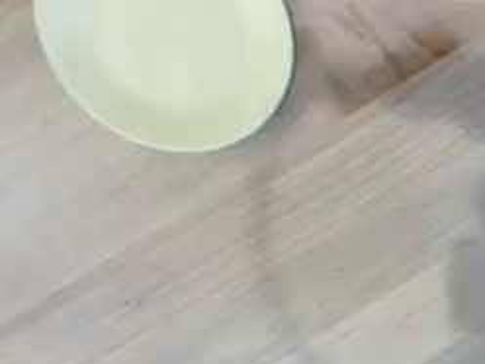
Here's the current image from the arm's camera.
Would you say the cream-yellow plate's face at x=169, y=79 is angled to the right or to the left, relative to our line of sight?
Left

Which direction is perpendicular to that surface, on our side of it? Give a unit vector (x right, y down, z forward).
(-0.29, 0.05, -0.96)

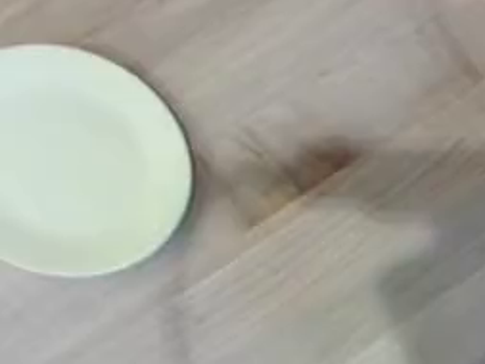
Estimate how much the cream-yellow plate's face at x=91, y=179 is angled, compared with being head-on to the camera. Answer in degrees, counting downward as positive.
-2

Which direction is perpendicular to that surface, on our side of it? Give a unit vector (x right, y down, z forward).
(-0.18, -0.04, -0.98)

